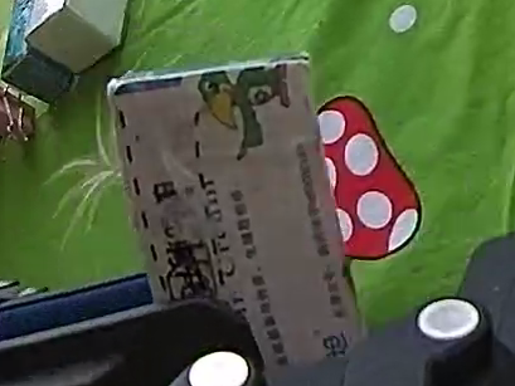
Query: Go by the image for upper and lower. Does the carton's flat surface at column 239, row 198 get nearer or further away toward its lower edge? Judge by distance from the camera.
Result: further away
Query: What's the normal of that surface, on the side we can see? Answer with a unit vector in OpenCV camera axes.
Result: [0.01, 0.17, -0.99]
